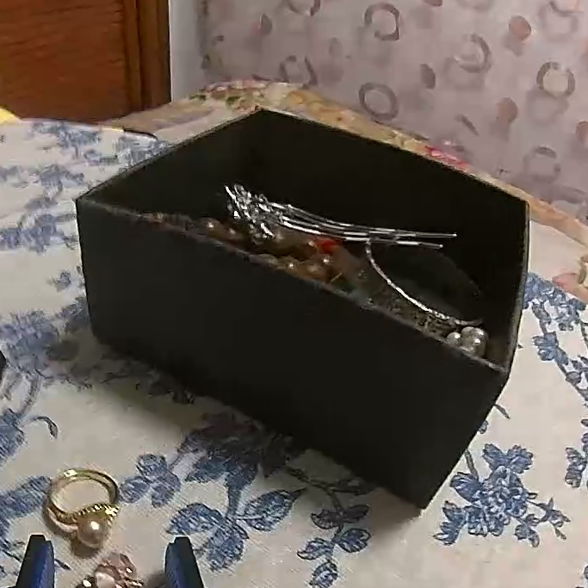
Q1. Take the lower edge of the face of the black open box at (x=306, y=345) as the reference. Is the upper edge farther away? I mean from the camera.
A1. no

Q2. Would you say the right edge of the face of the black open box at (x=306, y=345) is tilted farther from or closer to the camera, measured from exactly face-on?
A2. closer

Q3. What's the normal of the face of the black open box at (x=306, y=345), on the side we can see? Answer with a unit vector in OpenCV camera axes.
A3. [-0.43, 0.47, -0.77]

